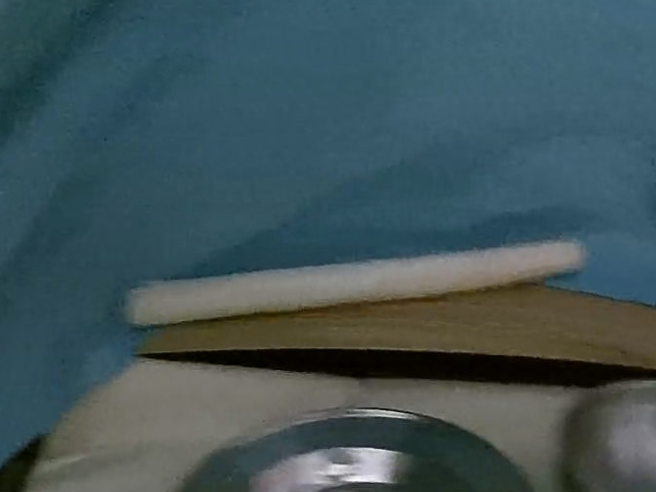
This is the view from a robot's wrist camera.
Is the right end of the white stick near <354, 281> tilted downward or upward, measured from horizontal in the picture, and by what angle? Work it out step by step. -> Ends: right <584, 266>; left <127, 321>
Result: 7 degrees upward
